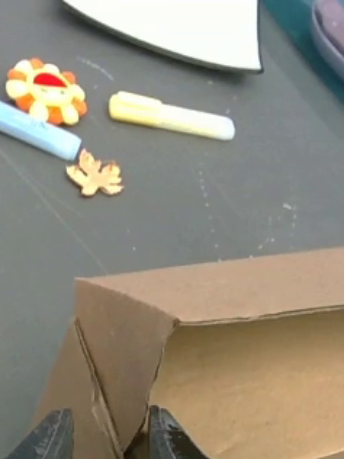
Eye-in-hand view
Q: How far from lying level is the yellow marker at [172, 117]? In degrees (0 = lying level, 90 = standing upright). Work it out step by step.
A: Ends: right [235, 132]; left [109, 103]
Axis, left to right (right, down, forward): [0.91, 0.15, 0.39]
Up: [0.36, -0.63, -0.69]
Result: 2°
